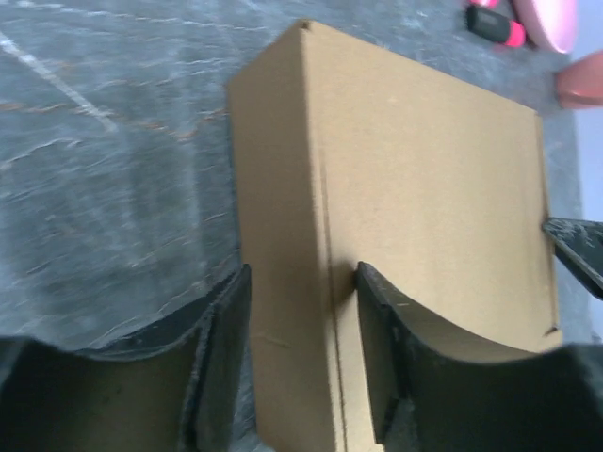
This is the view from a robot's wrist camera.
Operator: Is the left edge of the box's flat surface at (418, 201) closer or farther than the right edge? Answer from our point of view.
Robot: closer
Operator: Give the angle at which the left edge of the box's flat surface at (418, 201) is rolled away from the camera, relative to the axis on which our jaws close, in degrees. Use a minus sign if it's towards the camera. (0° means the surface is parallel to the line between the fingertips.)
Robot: -40
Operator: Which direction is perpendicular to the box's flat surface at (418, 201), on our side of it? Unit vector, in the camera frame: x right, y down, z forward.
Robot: x=0.63, y=-0.04, z=-0.78
